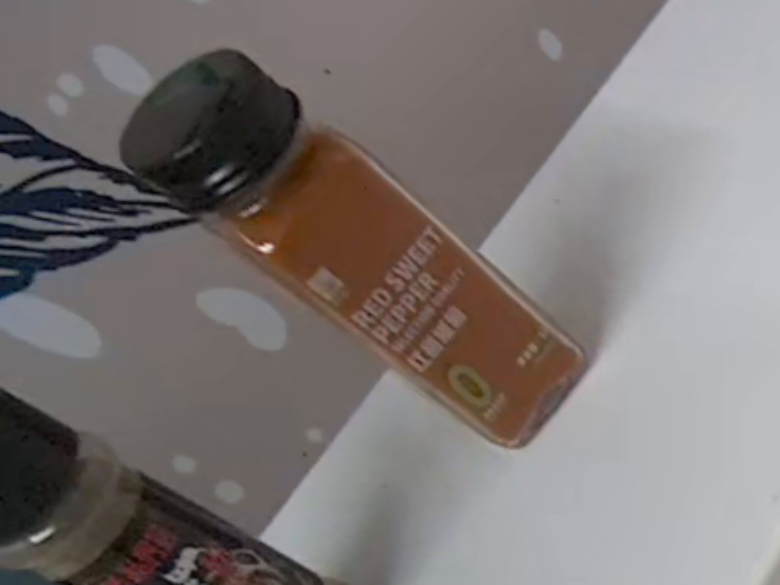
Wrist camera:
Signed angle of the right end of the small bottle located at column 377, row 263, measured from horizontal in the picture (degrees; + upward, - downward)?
-39
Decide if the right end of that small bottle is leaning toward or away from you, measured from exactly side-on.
Away
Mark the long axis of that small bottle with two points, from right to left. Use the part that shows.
column 556, row 409 and column 156, row 84
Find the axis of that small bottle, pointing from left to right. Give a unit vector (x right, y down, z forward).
[0.72, 0.60, 0.35]
